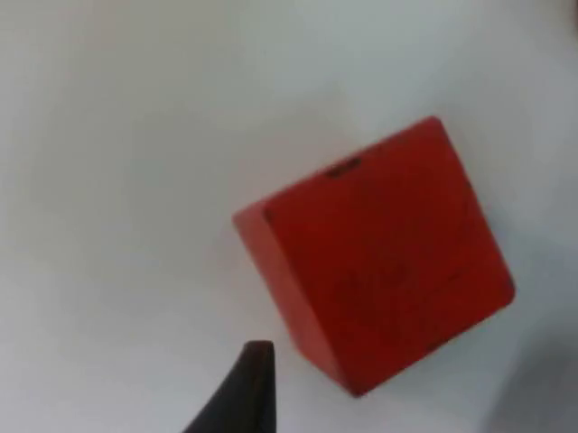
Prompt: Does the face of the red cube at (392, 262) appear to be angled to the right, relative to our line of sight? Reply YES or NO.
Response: YES

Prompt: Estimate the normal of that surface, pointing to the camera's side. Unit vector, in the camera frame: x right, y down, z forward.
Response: [0.23, -0.05, -0.97]

